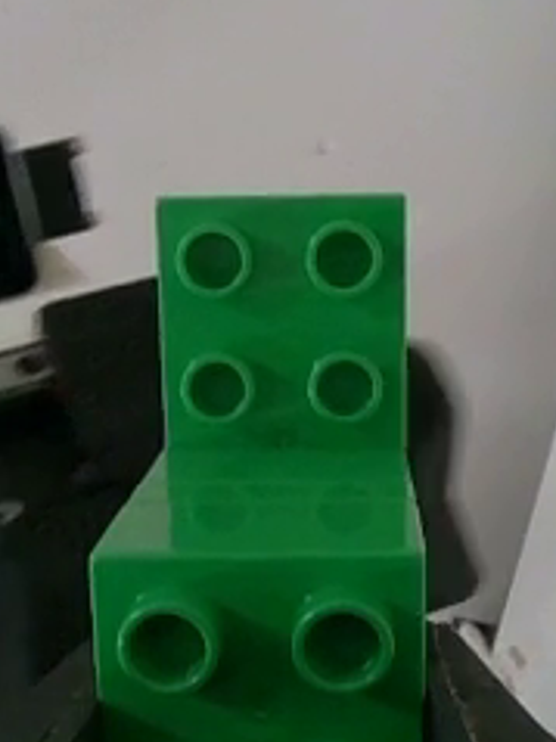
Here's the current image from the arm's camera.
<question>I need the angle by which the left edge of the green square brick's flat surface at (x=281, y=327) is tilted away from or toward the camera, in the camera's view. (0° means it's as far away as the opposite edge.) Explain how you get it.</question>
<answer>Normal (right, down, forward): (-0.03, 0.00, -1.00)
Result: 1° away</answer>
